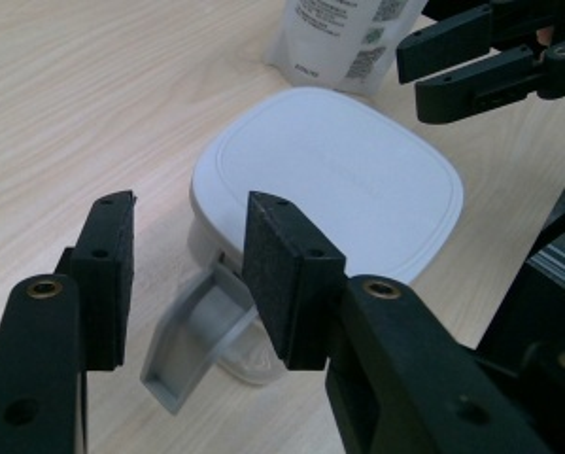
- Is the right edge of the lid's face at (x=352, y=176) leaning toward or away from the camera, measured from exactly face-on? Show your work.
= Normal (right, down, forward): (0.33, -0.54, -0.77)
Result: Away.
